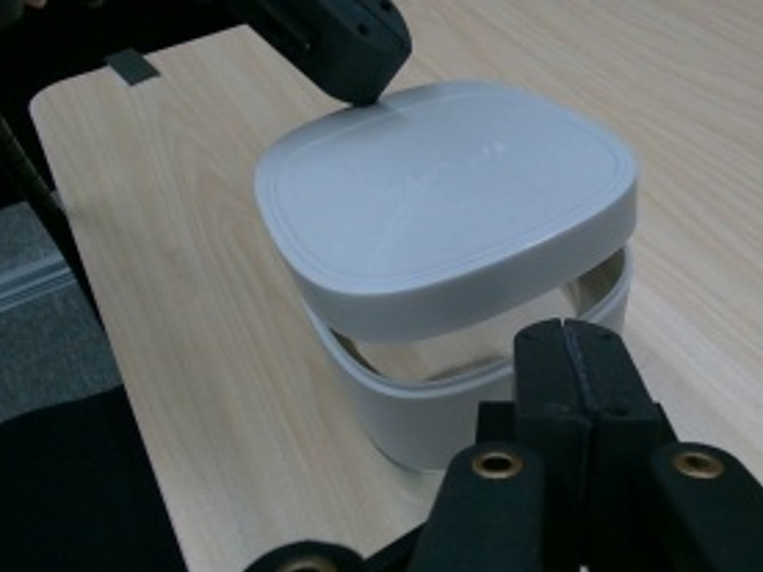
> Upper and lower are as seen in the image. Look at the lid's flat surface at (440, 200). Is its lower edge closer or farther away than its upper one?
Closer.
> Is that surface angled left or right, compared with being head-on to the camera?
Left.
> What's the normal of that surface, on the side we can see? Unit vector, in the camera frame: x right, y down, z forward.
x=-0.21, y=-0.67, z=-0.71
